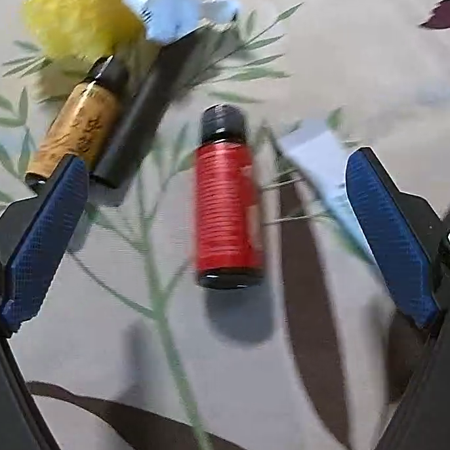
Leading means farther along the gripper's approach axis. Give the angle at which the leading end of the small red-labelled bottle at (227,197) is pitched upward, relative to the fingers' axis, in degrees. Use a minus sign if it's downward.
30
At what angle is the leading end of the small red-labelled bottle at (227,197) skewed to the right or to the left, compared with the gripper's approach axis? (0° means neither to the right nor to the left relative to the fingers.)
4 degrees to the left
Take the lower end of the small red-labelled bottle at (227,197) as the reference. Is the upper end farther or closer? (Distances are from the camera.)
farther
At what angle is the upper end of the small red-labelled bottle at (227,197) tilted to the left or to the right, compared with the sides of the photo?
5 degrees to the left
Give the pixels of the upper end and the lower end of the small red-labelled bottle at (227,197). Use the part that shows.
(218,105) and (235,288)
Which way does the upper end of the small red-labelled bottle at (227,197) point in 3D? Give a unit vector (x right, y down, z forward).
x=-0.08, y=-0.93, z=0.35
